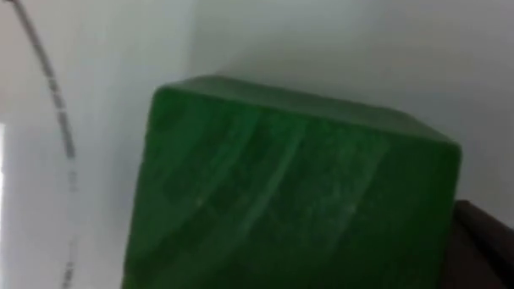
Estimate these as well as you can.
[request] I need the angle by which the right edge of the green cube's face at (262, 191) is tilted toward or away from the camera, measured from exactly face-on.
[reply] Toward the camera by 9 deg.
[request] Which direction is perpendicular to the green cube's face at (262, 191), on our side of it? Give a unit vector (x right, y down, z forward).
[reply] [-0.16, 0.07, -0.99]
